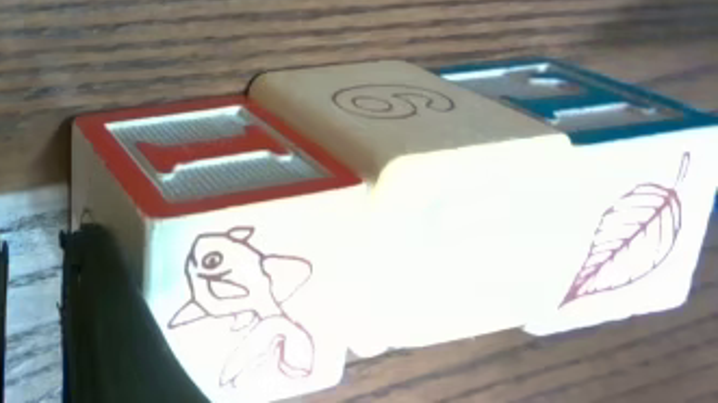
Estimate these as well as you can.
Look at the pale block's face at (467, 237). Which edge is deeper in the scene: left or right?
the right edge
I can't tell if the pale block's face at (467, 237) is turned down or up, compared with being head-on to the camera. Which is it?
down
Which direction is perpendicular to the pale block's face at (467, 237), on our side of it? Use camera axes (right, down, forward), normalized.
x=0.58, y=0.44, z=-0.69
